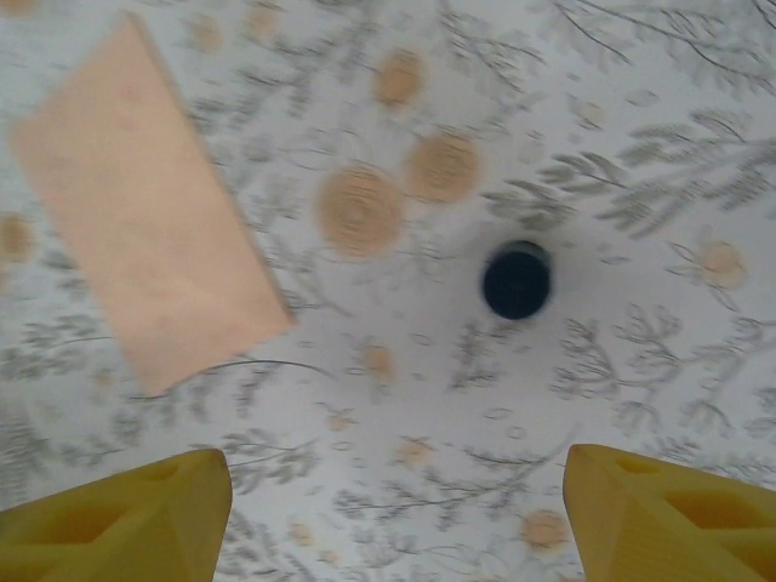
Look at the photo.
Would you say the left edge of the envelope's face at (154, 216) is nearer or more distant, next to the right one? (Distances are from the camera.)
More distant
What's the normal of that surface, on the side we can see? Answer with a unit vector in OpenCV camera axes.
[-0.33, 0.22, -0.92]
